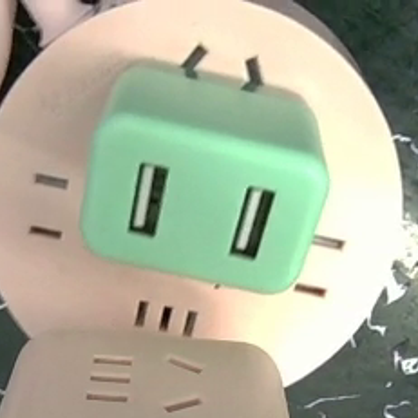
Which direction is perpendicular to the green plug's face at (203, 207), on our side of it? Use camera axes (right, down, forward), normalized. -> [0.00, 0.31, -0.95]
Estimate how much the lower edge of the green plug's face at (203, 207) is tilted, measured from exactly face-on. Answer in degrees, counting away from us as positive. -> 18
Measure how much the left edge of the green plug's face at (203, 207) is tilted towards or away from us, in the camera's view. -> 0 degrees.
